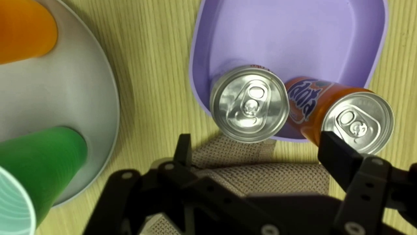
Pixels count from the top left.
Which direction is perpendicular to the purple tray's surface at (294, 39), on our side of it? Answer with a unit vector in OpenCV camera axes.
(0.04, 0.24, -0.97)

